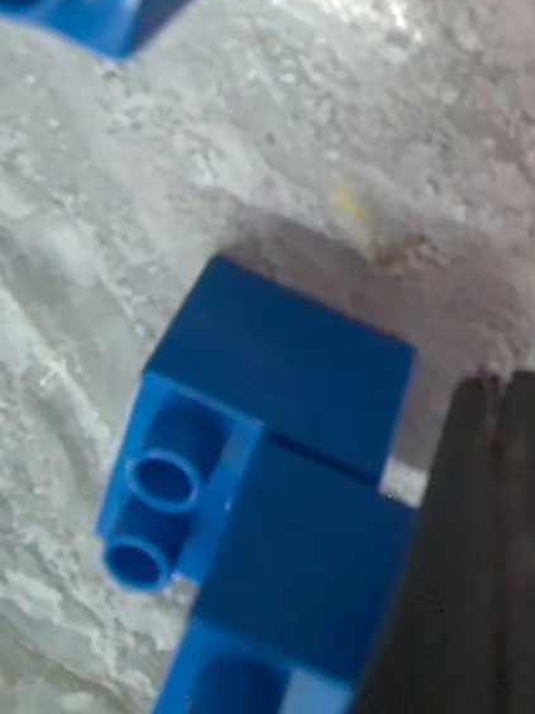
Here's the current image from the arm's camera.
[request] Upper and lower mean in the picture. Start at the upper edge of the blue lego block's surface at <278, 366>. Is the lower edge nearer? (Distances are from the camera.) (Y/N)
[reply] Y
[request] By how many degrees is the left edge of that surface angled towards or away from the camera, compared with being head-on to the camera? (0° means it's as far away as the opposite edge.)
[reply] 15° towards.
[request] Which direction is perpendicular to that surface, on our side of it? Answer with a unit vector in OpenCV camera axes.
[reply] [0.21, -0.55, -0.81]
